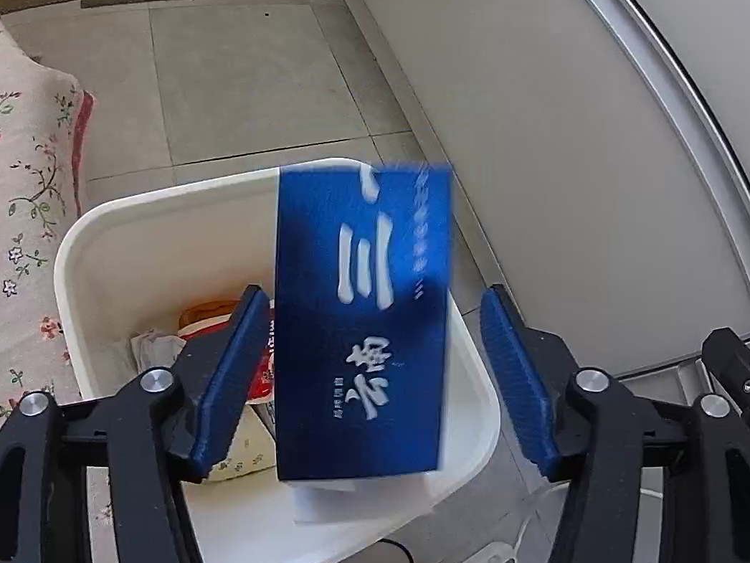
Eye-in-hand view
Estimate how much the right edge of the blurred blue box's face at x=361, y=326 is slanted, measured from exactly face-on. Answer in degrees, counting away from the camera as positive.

7

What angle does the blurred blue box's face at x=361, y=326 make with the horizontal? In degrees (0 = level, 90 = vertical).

26°

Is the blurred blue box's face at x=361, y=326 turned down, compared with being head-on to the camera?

yes

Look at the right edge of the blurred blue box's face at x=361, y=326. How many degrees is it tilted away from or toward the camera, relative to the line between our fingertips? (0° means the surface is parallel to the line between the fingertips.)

8° away from the camera

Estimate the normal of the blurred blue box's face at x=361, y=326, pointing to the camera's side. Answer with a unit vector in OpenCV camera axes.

(0.15, 0.09, -0.98)

